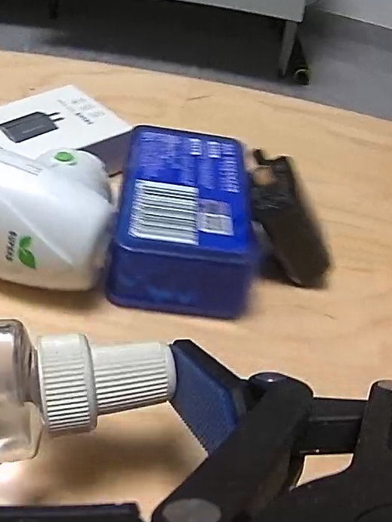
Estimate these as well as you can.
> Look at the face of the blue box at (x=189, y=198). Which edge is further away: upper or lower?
upper
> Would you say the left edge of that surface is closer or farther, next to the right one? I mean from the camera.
closer
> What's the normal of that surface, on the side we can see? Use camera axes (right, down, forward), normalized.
x=0.18, y=-0.69, z=-0.70
